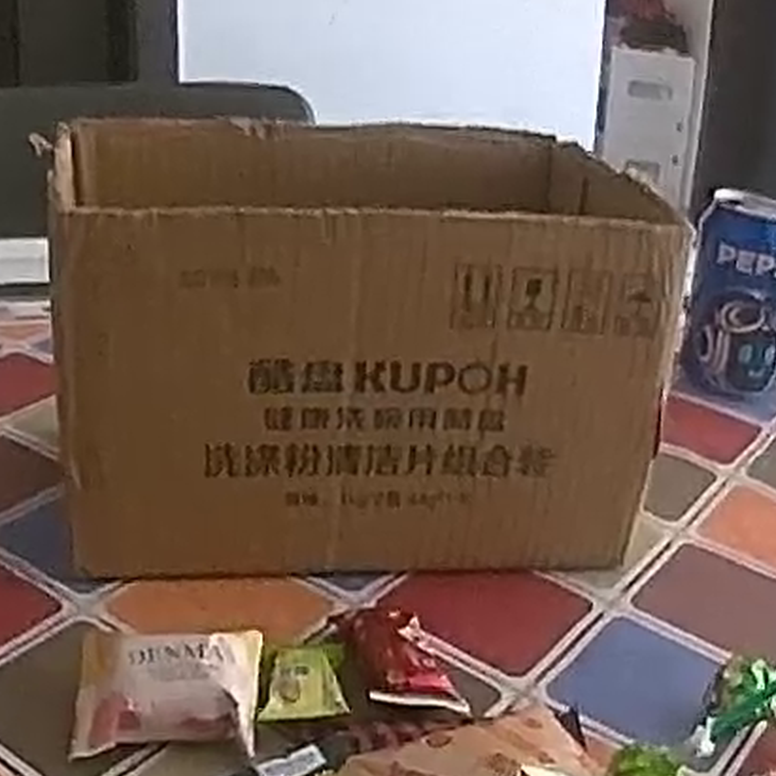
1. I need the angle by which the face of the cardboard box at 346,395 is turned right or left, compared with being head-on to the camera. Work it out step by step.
Normal (right, down, forward): x=0.19, y=0.44, z=-0.88
Result: Right by 10°
